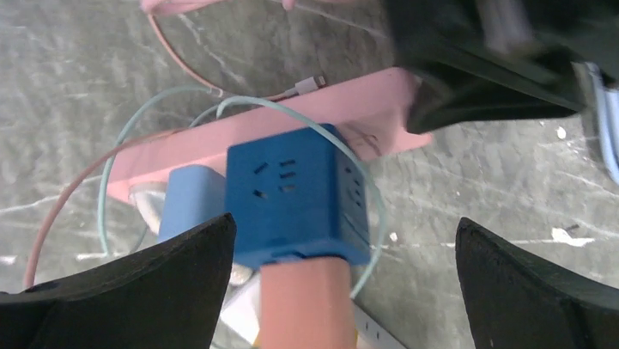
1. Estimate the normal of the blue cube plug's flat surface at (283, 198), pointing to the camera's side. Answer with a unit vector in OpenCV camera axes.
(-0.41, -0.36, -0.83)
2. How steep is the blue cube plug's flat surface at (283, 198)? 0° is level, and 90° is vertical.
42°
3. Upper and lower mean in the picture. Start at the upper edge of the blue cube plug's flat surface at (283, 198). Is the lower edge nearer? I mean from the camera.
Yes
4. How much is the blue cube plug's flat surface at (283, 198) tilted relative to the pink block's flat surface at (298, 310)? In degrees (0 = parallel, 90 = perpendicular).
8°
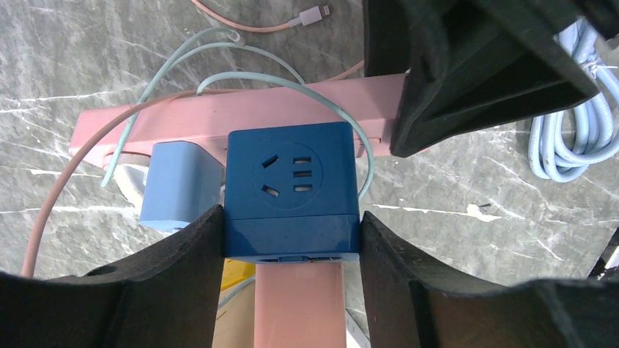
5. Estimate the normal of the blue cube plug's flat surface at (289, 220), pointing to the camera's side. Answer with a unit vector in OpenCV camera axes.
(-0.12, -0.34, -0.93)
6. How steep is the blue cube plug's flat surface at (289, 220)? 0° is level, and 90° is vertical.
45°
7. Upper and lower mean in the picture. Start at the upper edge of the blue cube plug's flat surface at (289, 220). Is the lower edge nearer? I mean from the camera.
Yes
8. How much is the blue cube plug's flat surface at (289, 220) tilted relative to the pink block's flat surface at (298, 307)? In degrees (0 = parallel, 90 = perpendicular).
15°
